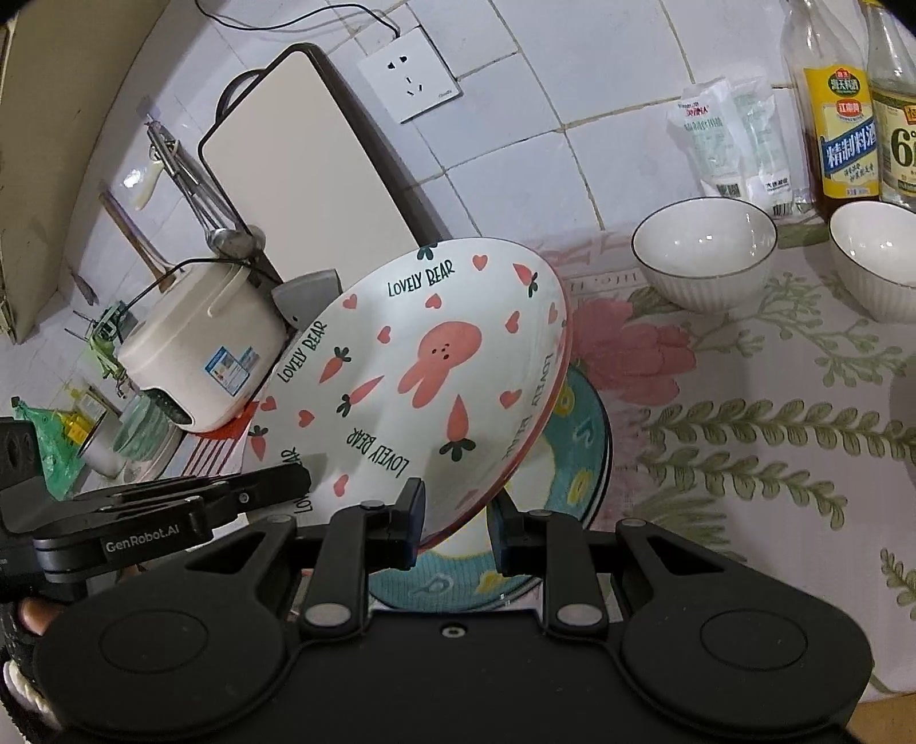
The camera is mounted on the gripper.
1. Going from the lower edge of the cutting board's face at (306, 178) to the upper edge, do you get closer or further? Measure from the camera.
Closer
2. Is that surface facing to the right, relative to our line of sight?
No
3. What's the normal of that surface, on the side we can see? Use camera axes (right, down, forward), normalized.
x=-0.36, y=0.65, z=-0.67
